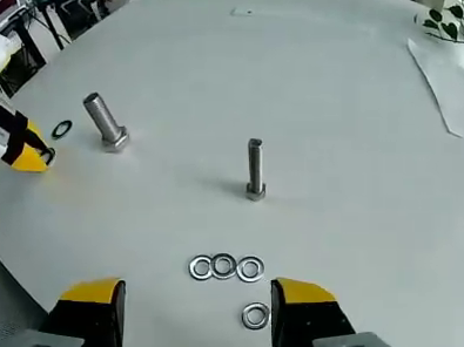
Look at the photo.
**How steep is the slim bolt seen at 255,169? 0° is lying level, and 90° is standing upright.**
88 deg.

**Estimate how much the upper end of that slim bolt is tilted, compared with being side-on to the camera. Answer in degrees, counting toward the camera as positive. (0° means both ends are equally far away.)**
53

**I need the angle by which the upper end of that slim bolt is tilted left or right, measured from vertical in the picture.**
Left by 1 deg.

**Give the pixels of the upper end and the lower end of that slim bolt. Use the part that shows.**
254,138 and 255,199

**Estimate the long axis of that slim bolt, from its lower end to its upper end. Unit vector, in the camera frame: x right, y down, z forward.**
[-0.09, -0.60, -0.79]

